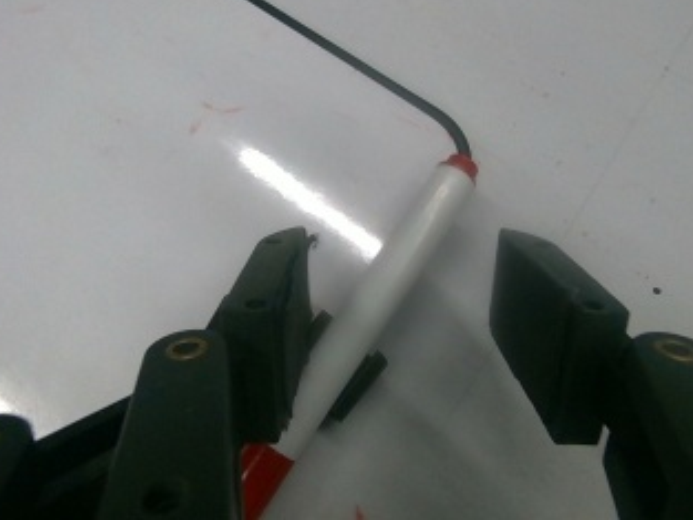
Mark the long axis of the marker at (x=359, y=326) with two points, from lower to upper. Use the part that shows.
(x=242, y=515) and (x=465, y=155)
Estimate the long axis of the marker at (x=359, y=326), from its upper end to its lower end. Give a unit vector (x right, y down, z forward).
(-0.52, 0.76, -0.39)
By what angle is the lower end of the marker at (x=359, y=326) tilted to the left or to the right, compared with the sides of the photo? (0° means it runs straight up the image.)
To the left by 32°
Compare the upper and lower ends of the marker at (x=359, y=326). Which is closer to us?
The lower end
